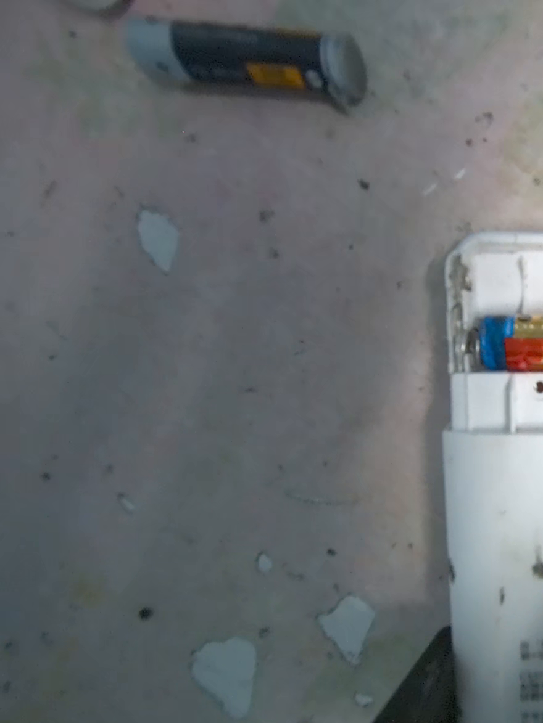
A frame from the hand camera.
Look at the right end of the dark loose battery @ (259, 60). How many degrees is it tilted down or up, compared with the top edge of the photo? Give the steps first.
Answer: Ends: right (366, 72); left (124, 45)
Result: Down by 6 degrees.
